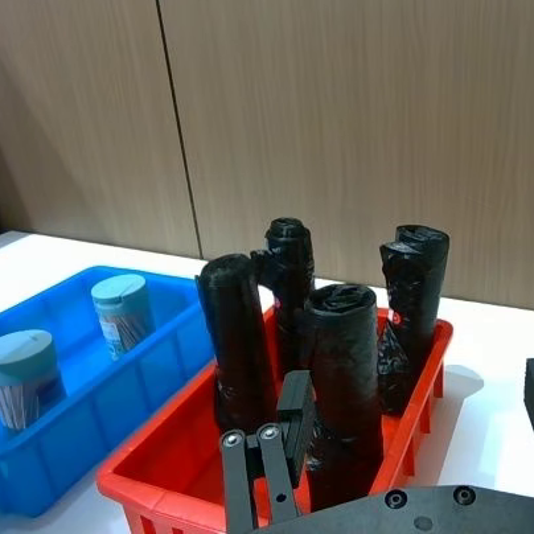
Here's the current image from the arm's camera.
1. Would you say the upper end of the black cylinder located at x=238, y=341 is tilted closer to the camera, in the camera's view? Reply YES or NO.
YES
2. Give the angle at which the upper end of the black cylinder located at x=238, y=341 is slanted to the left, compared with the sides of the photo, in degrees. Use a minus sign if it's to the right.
7
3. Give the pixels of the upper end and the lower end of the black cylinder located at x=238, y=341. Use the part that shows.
x=227, y=254 and x=249, y=433
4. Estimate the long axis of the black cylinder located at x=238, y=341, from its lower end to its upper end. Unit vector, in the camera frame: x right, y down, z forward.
(-0.09, -0.92, -0.37)
